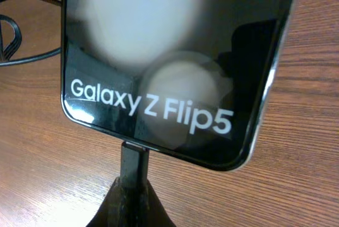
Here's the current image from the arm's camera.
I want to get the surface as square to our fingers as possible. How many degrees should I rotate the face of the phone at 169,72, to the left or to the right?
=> Turn it right by 29 degrees
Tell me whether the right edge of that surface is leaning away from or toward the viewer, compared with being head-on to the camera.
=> Toward
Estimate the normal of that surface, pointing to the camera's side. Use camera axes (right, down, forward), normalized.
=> x=-0.33, y=0.17, z=-0.93
